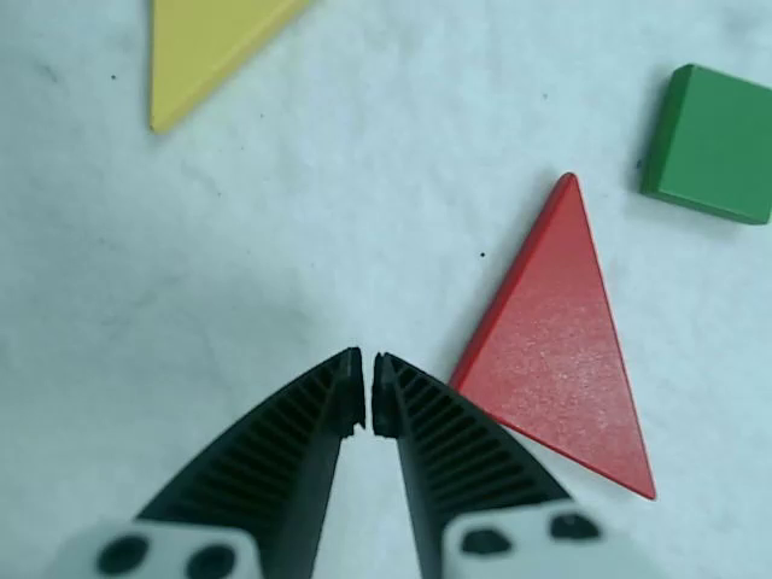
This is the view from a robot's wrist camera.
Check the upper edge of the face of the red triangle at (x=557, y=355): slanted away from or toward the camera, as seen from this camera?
toward the camera
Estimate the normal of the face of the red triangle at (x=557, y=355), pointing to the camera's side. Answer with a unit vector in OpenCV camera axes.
x=0.05, y=0.08, z=-1.00
